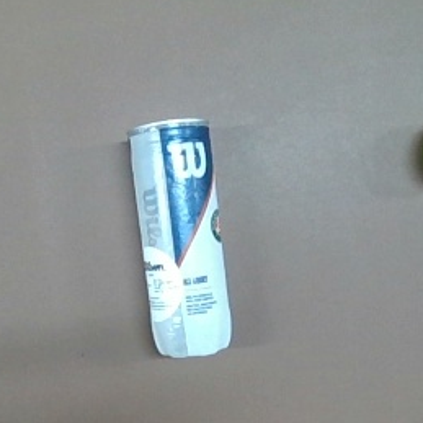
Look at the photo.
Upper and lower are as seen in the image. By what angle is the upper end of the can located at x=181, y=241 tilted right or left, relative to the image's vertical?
6° left.

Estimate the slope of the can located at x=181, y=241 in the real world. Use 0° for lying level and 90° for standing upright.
0°.

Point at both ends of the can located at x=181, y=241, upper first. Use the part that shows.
x=169, y=120 and x=193, y=356

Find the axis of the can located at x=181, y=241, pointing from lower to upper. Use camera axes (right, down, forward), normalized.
[-0.10, -1.00, 0.02]

